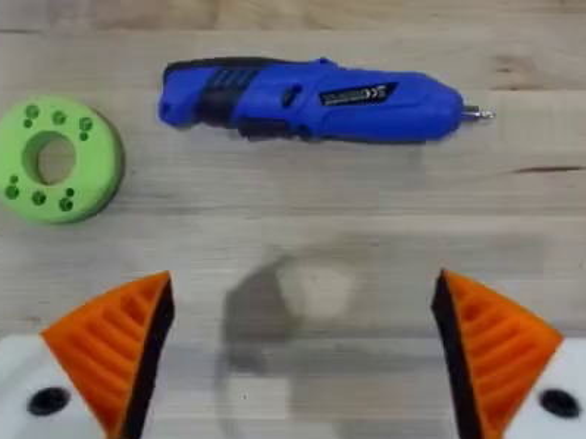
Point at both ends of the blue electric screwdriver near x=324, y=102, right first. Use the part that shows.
x=492, y=116 and x=159, y=88
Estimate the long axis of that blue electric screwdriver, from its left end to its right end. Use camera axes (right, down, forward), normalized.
(1.00, 0.09, -0.04)
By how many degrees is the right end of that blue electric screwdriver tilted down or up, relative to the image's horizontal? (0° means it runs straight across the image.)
down by 5°
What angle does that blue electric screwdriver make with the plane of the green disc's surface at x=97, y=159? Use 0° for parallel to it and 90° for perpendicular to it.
1°
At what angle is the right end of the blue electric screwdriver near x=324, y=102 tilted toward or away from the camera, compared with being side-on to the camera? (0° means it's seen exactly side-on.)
0°
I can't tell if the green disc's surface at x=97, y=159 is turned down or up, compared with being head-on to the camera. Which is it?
up
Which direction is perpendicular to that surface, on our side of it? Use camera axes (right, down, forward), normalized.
(-0.01, -0.10, -0.99)
